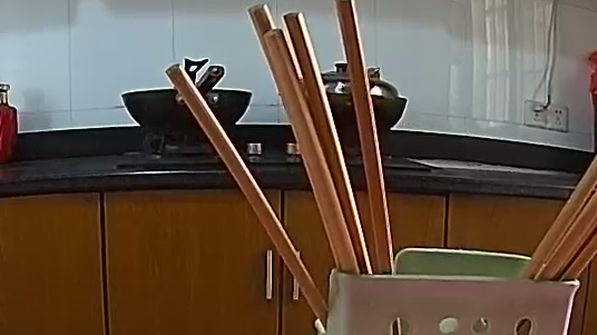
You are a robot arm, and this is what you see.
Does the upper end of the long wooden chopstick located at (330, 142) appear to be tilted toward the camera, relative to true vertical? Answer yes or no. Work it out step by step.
Ends: upper (288, 12); lower (366, 273)
Axis, lower to upper (right, down, forward): [-0.27, -0.86, -0.44]
Up: [0.04, -1.00, -0.05]
Result: Yes.
